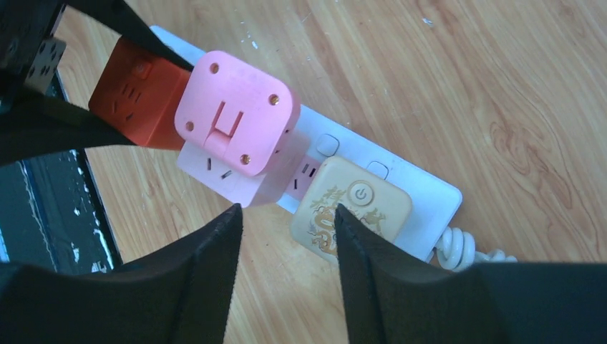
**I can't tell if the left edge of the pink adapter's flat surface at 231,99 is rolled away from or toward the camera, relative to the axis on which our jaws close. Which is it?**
Away

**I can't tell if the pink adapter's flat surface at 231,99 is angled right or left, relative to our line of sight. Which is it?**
Left

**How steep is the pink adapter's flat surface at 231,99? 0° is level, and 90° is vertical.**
8 degrees

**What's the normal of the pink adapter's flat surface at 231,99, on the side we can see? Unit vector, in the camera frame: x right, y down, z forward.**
x=-0.24, y=0.09, z=-0.97

